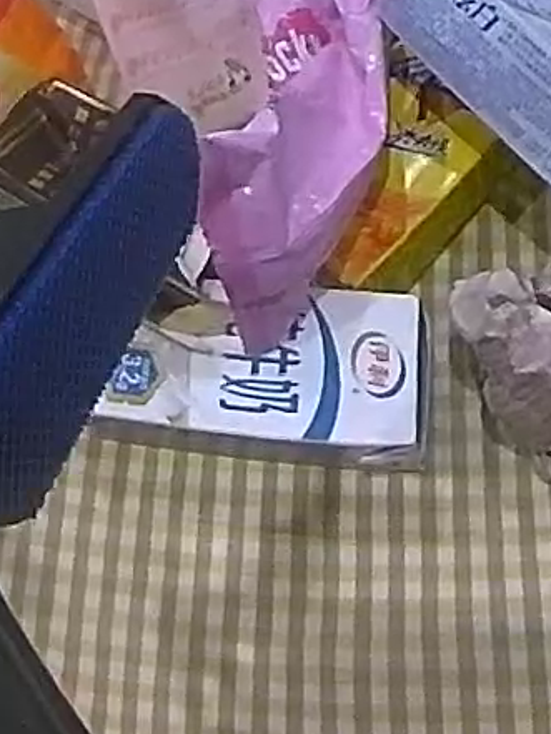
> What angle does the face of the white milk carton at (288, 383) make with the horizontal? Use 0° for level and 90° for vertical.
4 degrees
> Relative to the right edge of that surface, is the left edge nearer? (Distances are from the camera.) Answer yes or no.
no
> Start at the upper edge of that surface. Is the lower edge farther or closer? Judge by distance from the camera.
closer
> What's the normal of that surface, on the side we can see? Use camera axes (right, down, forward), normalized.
[-0.18, -0.29, -0.94]
